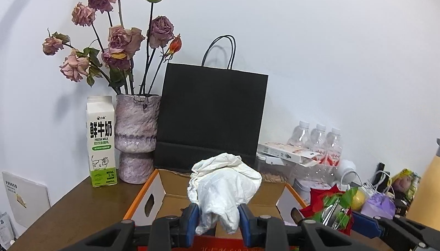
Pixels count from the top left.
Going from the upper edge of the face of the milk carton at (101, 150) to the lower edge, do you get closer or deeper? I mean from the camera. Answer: Deeper
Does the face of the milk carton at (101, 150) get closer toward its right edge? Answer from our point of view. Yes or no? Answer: No
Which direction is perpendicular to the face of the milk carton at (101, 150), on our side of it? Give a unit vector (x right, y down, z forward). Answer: [0.63, 0.18, -0.75]
